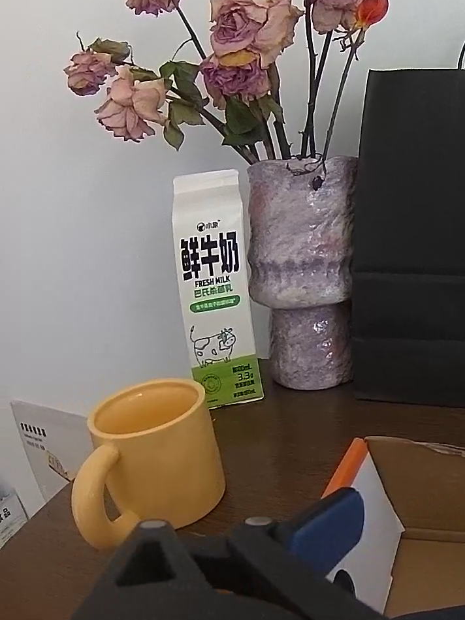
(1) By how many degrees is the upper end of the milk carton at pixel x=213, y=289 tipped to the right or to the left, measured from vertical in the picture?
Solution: 6 degrees left
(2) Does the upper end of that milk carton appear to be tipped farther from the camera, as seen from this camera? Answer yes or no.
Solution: no
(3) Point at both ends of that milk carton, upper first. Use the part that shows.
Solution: x=207, y=172 and x=231, y=405
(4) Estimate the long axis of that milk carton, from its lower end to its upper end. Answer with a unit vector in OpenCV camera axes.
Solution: x=-0.14, y=-0.97, z=-0.18
